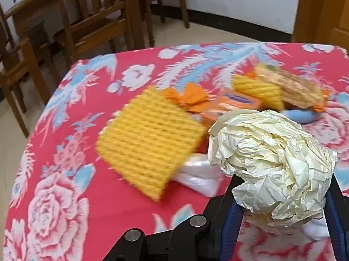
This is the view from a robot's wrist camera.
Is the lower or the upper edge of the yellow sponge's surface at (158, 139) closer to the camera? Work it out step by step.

Normal (right, down, forward): [-0.03, -0.55, -0.84]
Result: lower

